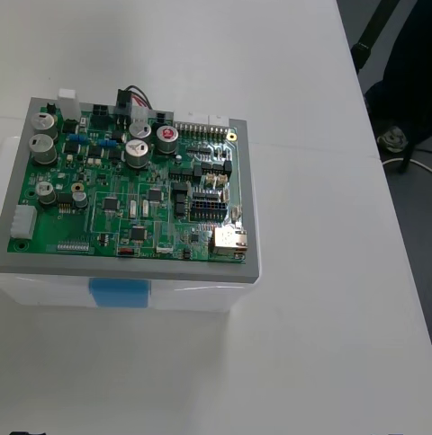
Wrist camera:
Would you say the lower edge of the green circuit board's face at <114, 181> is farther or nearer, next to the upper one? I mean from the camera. Nearer
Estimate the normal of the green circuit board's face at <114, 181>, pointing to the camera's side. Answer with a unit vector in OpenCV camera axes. x=0.16, y=-0.52, z=-0.84
